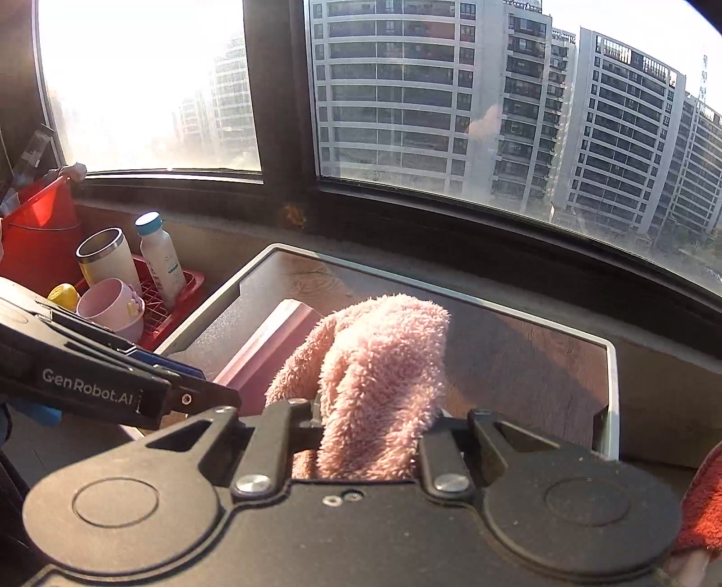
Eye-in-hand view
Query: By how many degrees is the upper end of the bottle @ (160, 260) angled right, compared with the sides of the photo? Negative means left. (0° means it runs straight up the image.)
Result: -20
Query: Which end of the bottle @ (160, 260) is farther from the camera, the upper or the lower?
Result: The lower end.
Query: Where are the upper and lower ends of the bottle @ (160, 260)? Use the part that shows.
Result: (145, 213) and (178, 305)
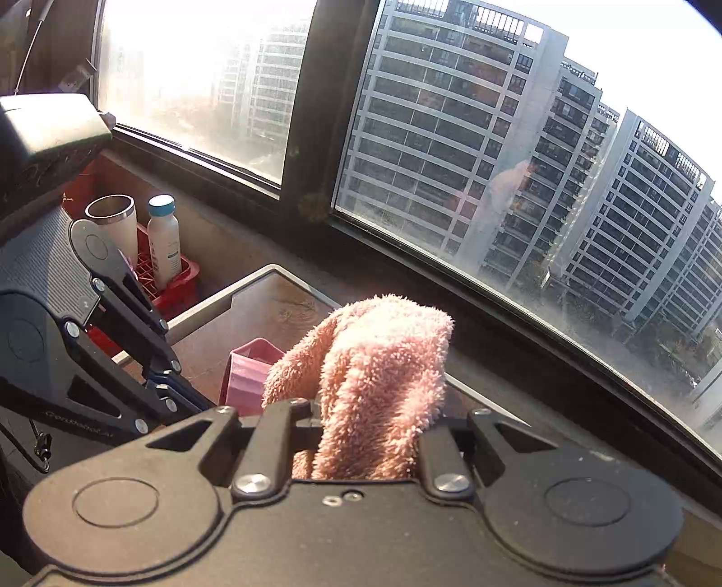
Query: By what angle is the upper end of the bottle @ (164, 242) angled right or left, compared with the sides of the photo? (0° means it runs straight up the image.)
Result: Left by 4°.
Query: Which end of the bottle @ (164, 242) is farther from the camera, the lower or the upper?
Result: The lower end.
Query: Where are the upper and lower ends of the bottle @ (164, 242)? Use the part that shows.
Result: (162, 194) and (168, 289)
